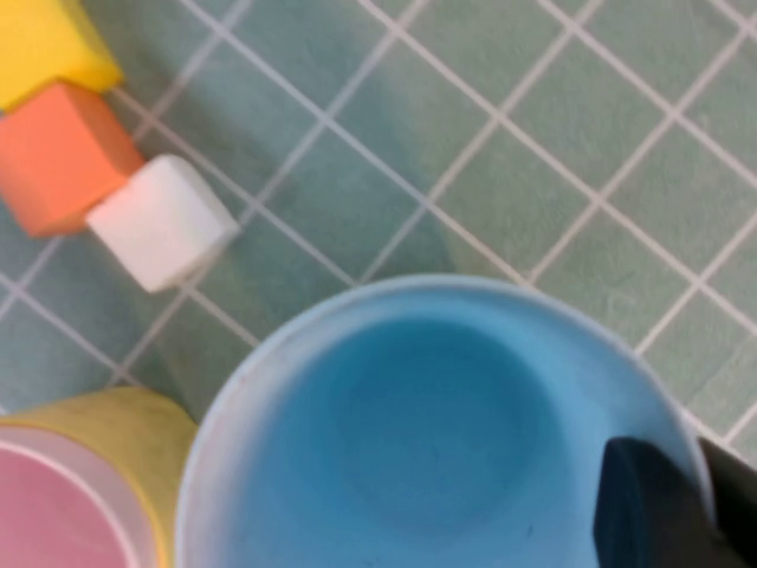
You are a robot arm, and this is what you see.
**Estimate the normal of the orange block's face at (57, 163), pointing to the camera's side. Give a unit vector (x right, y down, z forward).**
x=0.02, y=0.15, z=-0.99

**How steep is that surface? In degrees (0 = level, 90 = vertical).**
2°.

